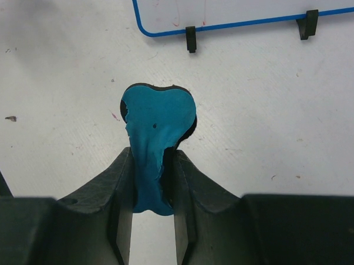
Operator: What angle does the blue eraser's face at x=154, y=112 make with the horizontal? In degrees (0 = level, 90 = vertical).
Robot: 20 degrees
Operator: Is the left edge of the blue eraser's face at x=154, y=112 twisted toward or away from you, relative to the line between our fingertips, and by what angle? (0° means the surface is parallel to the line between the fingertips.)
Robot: away by 2 degrees
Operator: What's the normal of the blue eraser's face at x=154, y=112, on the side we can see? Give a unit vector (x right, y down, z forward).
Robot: (0.04, 0.17, -0.98)
